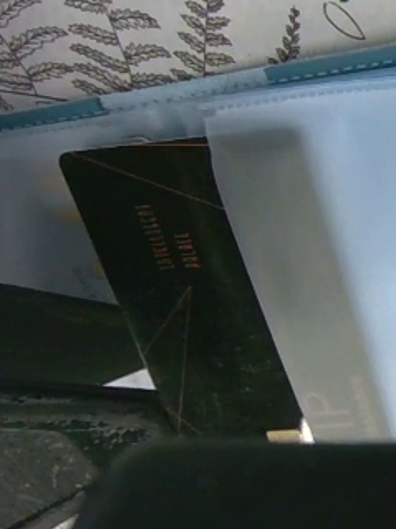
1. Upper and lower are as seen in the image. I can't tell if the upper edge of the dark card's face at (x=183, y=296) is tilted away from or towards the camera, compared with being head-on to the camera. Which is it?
towards the camera
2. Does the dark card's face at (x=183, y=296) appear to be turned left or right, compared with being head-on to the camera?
left
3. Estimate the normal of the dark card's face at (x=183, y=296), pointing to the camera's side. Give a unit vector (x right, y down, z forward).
x=-0.58, y=0.39, z=-0.72
